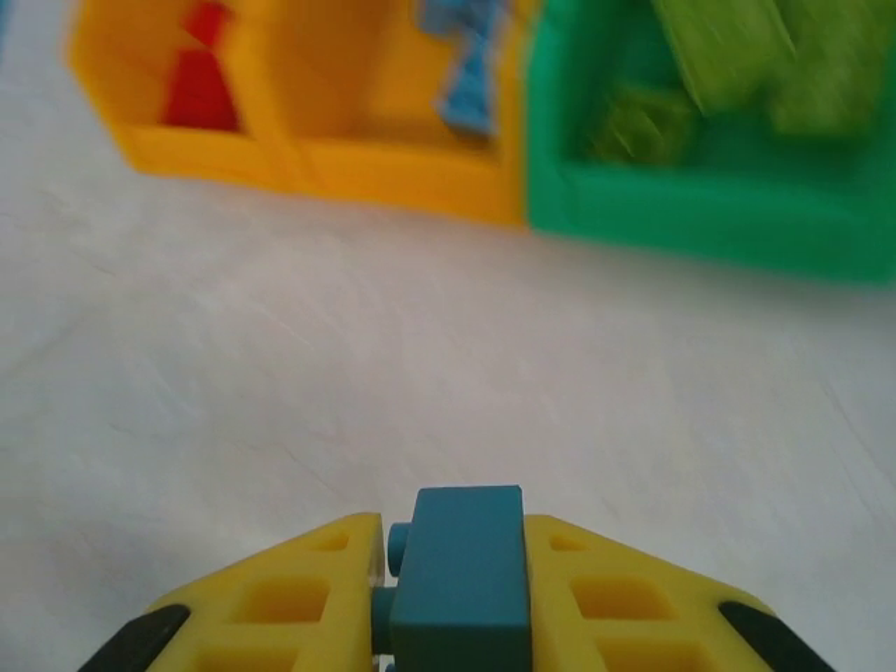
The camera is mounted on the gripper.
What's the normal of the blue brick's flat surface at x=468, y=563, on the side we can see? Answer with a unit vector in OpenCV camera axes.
(-0.10, -0.94, -0.34)

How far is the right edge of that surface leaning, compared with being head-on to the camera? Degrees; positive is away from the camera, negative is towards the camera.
-6

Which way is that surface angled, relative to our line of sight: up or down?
up

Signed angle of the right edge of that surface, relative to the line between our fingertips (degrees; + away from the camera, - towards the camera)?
-5

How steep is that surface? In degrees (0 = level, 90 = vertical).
63 deg

